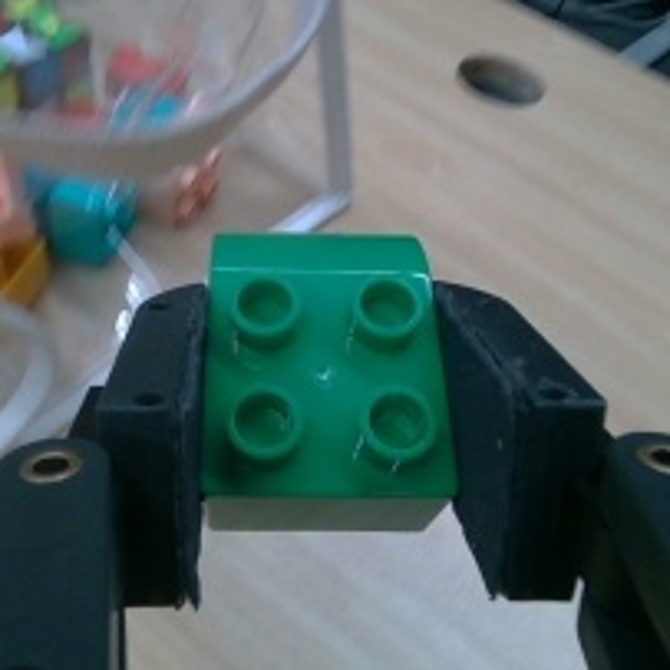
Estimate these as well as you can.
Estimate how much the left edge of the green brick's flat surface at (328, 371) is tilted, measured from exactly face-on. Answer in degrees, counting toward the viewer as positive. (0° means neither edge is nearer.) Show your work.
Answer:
Normal (right, down, forward): [0.11, -0.45, -0.89]
Result: 6
